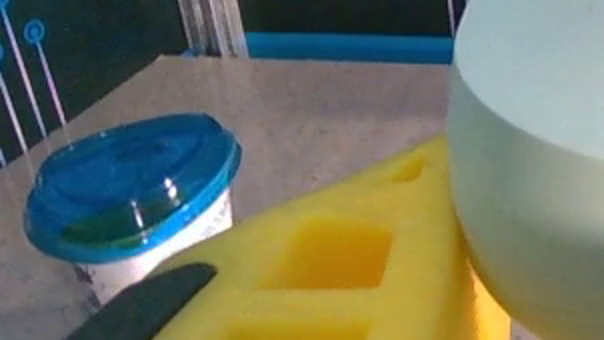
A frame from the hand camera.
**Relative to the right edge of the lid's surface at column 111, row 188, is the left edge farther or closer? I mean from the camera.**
Farther

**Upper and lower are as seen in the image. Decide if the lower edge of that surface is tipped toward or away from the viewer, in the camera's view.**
Toward

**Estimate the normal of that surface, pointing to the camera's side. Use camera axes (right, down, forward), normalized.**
(-0.21, -0.73, -0.65)

